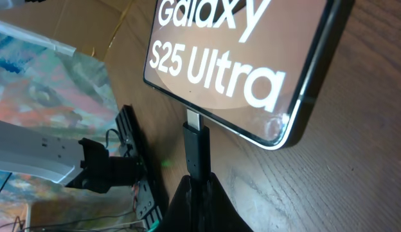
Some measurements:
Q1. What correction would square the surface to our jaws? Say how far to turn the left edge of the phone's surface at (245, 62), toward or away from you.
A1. turn it 46° toward me

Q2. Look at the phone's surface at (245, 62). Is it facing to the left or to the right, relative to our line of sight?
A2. left

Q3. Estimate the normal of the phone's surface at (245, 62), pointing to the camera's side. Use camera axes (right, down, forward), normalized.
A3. (-0.70, -0.06, -0.71)

